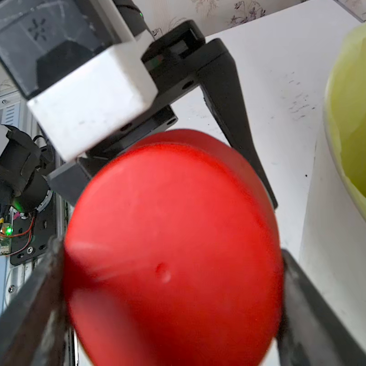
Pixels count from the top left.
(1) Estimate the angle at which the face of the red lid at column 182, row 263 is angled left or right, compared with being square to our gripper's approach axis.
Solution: 7° left
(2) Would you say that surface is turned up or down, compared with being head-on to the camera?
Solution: down
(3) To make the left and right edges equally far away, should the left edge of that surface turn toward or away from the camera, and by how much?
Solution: turn it 6° toward the camera
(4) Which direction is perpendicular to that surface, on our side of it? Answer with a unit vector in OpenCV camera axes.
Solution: x=-0.09, y=0.23, z=-0.97
